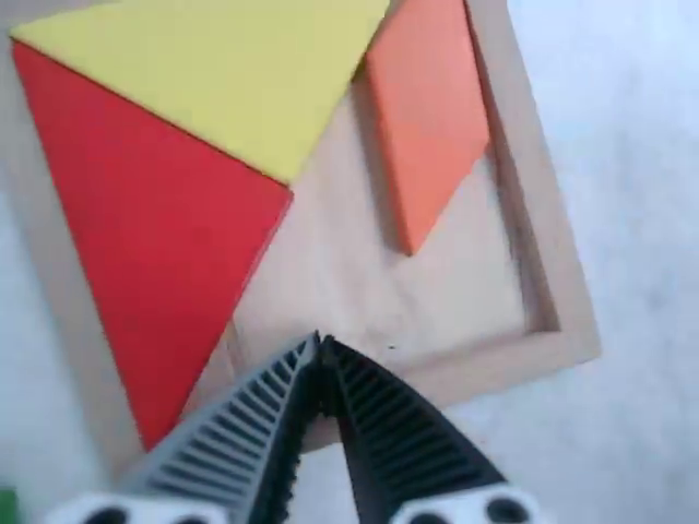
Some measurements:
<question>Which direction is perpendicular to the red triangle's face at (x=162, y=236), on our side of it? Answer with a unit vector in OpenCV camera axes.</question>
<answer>x=0.08, y=0.00, z=-1.00</answer>
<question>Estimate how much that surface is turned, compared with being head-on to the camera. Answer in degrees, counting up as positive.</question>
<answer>3</answer>
